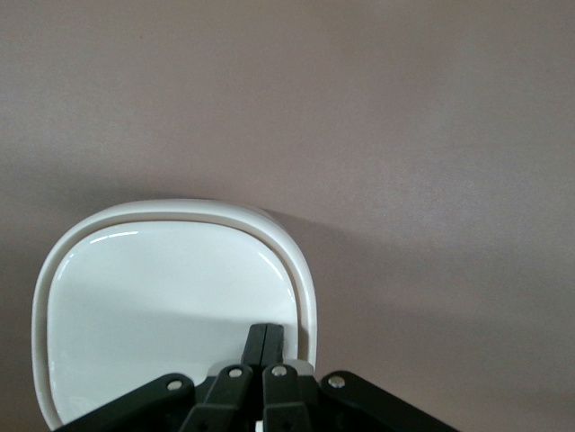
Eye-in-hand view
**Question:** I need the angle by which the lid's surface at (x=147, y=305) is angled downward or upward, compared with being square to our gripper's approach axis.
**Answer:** 0 deg

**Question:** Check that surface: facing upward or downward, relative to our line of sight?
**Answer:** down

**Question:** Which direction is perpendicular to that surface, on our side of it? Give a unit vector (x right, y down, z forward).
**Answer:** [0.00, 0.13, -0.99]

